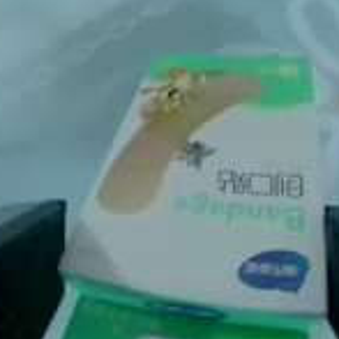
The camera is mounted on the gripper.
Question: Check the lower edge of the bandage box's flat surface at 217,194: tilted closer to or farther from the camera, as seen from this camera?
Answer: Closer to the camera

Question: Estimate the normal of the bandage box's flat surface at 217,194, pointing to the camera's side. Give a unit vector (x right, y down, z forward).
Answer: (-0.14, -0.57, -0.81)

